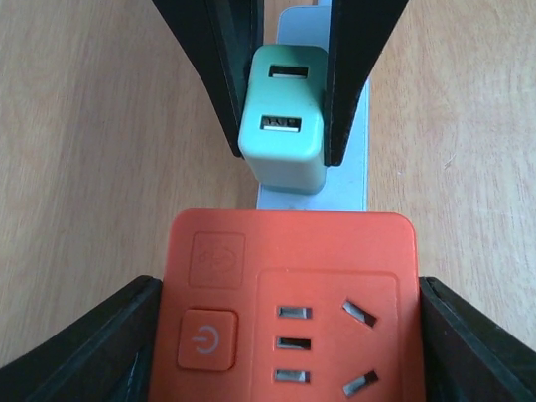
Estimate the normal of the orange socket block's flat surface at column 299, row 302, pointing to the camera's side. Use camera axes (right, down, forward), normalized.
(-0.15, -0.26, -0.95)
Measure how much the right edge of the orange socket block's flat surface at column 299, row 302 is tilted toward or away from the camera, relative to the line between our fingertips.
Toward by 6°
